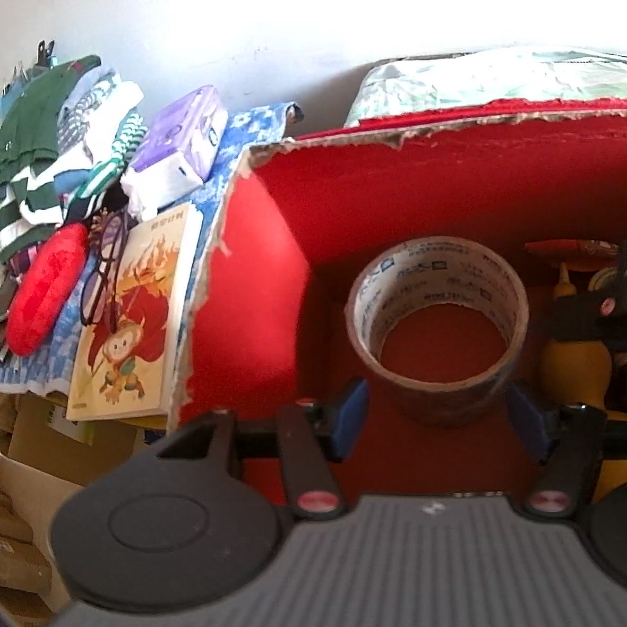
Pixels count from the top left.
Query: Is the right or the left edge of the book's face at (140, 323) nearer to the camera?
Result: right
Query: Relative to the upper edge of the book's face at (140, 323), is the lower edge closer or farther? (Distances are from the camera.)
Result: closer
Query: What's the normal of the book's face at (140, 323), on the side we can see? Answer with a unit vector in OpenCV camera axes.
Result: x=-0.34, y=-0.45, z=-0.83
